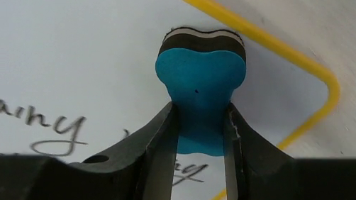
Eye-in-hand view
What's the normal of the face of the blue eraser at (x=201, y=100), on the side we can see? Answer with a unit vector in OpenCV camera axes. [-0.10, 0.67, -0.73]
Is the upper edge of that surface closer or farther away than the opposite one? Closer
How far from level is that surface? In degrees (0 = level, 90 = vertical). 38°
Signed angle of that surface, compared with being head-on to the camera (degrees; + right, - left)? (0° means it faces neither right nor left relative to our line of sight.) -3
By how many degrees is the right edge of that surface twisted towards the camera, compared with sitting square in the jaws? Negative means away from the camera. 0
